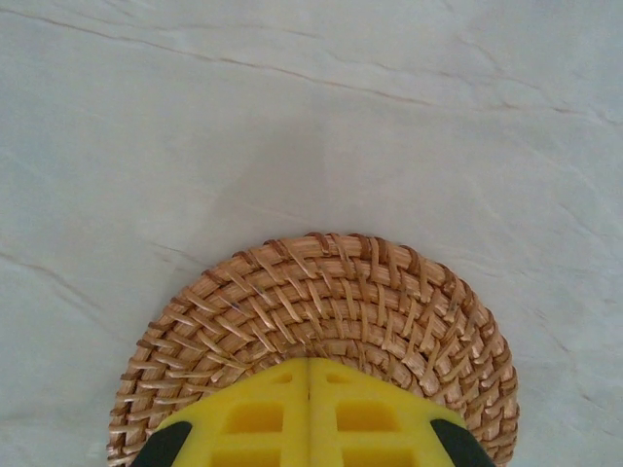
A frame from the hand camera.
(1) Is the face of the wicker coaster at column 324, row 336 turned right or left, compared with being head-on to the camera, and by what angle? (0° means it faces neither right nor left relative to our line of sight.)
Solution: right by 10 degrees
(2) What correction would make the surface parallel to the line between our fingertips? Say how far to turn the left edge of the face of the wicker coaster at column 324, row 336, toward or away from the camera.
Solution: turn it away from the camera by 6 degrees
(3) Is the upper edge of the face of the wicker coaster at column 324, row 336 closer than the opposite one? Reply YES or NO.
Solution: YES
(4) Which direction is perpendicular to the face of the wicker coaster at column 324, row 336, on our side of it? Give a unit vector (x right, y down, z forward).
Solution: (0.12, 0.19, -0.97)
